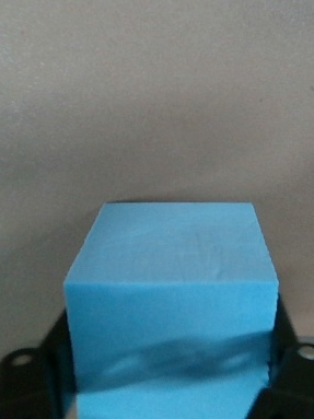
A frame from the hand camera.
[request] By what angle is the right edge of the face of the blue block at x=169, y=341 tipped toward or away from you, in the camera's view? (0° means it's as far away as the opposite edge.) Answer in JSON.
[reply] {"direction": "toward", "degrees": 2}
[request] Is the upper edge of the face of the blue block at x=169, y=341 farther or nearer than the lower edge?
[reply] nearer
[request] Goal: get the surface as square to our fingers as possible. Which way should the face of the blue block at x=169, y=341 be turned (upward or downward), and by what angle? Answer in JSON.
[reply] {"turn": "up", "degrees": 10}
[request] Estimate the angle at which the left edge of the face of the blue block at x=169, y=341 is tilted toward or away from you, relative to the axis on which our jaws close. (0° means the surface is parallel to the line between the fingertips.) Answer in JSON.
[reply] {"direction": "toward", "degrees": 2}
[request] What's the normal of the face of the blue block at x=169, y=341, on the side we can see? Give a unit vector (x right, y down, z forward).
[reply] (-0.06, 0.39, -0.92)
